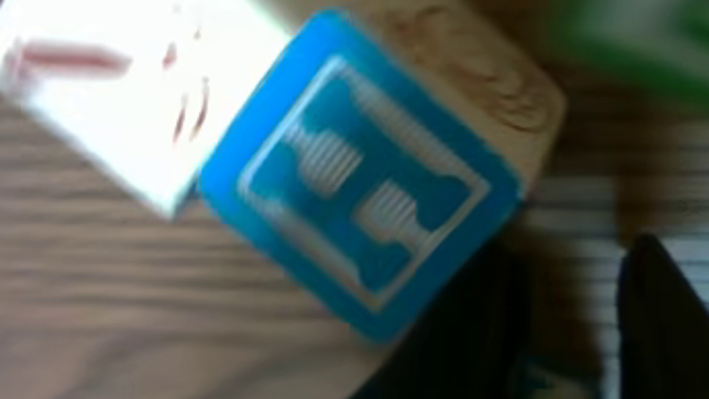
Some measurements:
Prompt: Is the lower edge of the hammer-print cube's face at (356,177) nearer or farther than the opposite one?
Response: farther

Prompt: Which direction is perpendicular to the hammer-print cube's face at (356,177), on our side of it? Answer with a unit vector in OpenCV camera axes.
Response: x=-0.37, y=0.40, z=-0.84

